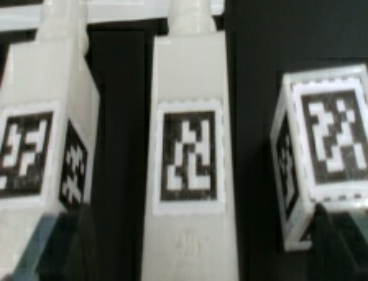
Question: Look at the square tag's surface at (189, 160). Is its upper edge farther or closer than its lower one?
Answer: Farther.

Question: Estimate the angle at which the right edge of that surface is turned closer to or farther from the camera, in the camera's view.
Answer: 5 deg closer to the camera.

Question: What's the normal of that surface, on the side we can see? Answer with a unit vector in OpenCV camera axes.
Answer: [-0.10, -0.45, -0.89]

